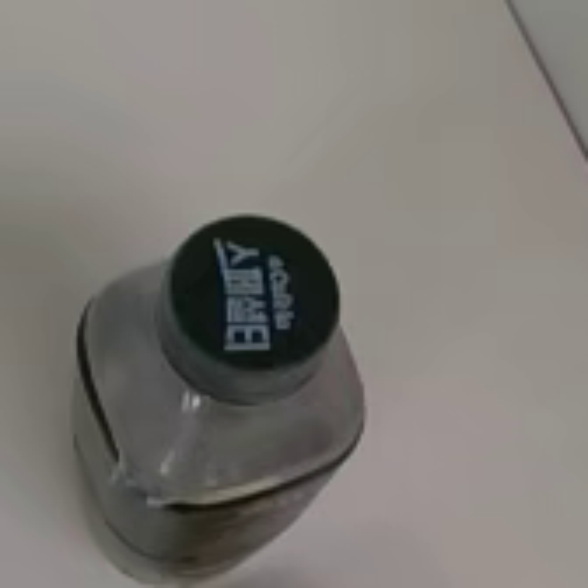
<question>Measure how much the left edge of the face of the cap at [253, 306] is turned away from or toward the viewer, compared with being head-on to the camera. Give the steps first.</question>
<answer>Normal (right, down, forward): (0.17, -0.40, -0.90)
Result: toward by 9 degrees</answer>
